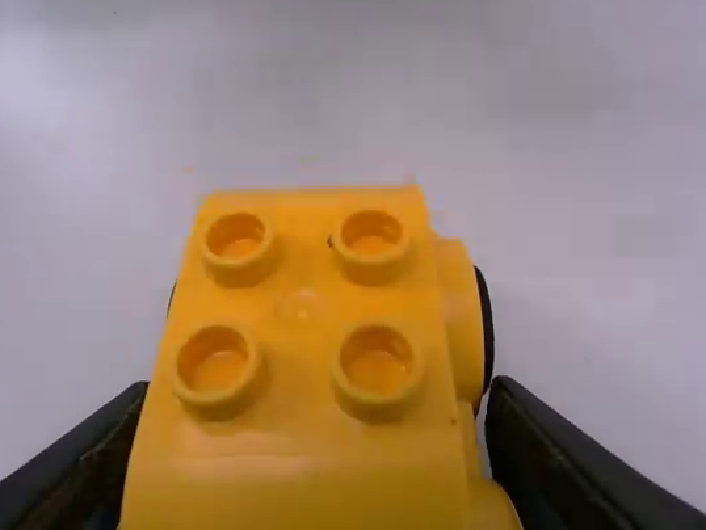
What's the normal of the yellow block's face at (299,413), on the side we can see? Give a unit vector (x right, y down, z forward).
x=-0.03, y=-0.54, z=-0.84
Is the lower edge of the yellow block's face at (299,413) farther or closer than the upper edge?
closer
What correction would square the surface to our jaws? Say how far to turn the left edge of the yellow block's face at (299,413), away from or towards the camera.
turn it 4 deg towards the camera
